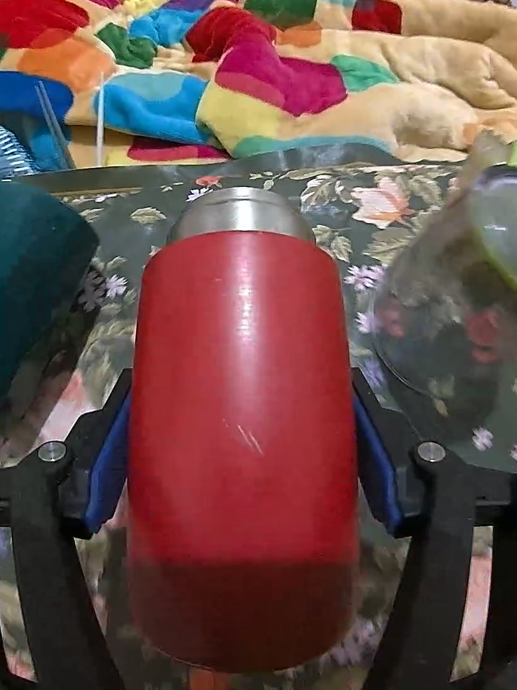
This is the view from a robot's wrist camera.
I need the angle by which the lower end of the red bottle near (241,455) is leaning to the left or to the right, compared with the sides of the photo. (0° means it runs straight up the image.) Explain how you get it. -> Ends: lower (234,672); upper (247,231)
Result: left by 2 degrees
